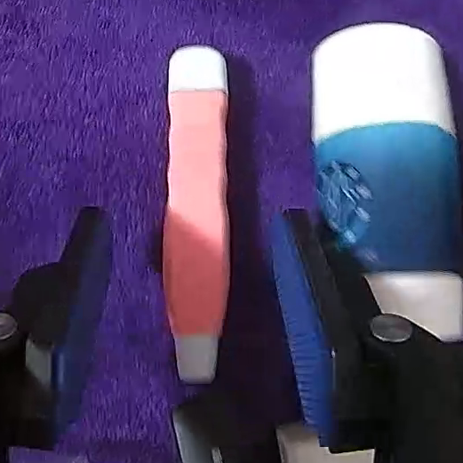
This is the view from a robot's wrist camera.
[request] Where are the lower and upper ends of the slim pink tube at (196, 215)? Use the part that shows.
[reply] (197, 382) and (195, 46)
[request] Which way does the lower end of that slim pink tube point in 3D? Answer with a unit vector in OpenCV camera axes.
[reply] x=0.02, y=0.99, z=-0.17
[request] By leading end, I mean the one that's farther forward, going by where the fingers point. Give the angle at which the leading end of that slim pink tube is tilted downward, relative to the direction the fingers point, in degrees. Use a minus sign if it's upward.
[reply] -50
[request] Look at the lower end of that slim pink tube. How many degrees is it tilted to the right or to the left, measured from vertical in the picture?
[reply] 0 deg
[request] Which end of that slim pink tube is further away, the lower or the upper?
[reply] the upper end
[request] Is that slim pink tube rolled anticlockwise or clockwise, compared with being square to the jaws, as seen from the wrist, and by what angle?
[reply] 0 deg
